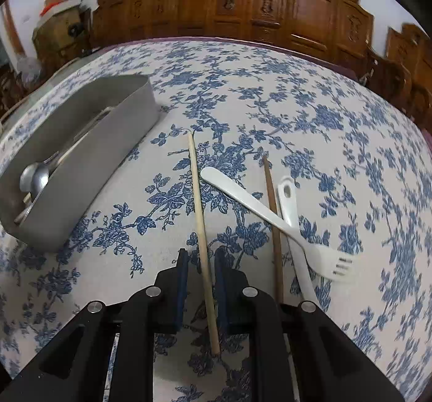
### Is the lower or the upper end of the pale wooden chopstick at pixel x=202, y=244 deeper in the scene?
upper

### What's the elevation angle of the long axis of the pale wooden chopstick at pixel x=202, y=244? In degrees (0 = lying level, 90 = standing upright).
1°

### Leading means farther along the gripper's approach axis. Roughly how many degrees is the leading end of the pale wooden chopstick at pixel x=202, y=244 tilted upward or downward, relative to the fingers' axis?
up by 49°

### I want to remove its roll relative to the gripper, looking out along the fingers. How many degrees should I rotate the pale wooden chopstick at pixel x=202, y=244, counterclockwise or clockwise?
turn it CW by 8°

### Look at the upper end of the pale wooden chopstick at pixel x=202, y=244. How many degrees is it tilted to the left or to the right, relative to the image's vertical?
left by 6°

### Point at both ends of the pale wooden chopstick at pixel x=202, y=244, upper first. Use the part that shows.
x=190, y=133 and x=215, y=354

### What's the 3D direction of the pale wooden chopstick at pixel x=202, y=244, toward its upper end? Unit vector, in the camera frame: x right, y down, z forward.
x=-0.14, y=-0.87, z=0.47

